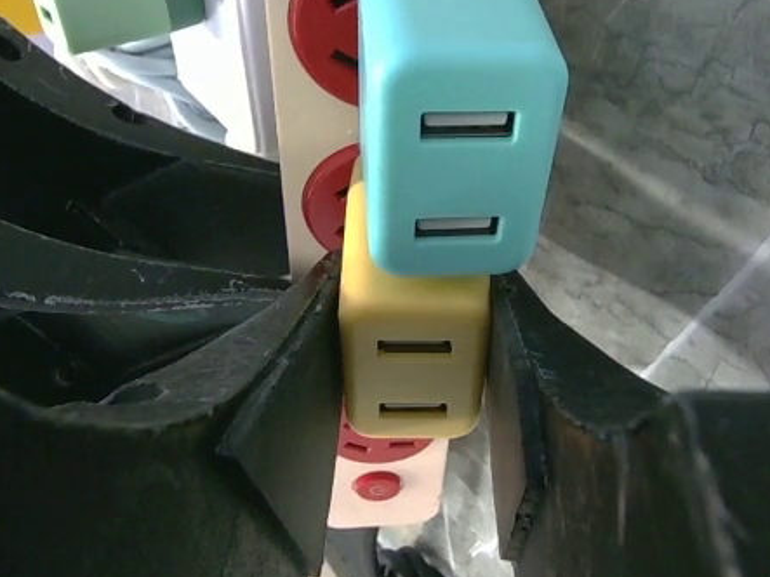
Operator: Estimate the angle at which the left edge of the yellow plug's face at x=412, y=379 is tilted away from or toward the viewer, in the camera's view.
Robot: 0 degrees
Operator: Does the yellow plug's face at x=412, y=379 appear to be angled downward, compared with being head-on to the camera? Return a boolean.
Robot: true
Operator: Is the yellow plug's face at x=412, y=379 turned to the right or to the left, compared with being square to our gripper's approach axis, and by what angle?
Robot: to the right by 2 degrees
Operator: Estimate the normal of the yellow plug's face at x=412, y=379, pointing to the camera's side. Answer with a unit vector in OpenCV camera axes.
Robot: x=-0.04, y=0.68, z=-0.73
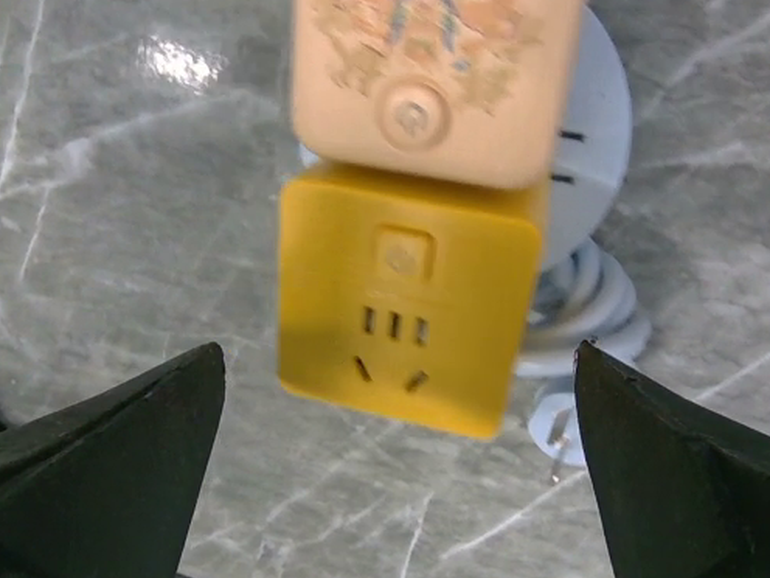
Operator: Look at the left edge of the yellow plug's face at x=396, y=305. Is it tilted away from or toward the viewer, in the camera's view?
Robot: away from the viewer
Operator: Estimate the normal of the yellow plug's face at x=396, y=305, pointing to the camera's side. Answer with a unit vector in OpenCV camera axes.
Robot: x=-0.23, y=0.43, z=-0.87
